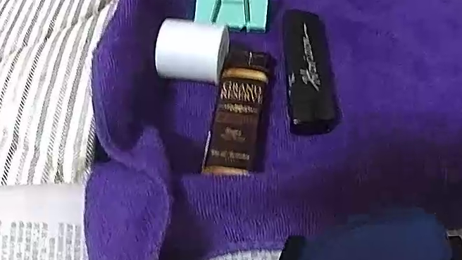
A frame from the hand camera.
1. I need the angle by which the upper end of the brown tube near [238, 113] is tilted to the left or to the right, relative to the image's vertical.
to the right by 9 degrees
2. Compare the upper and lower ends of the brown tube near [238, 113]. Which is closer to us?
the lower end
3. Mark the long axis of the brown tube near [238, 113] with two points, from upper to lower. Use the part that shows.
[249, 50] and [229, 177]
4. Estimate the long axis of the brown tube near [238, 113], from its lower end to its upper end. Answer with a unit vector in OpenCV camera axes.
x=0.13, y=-0.80, z=0.59
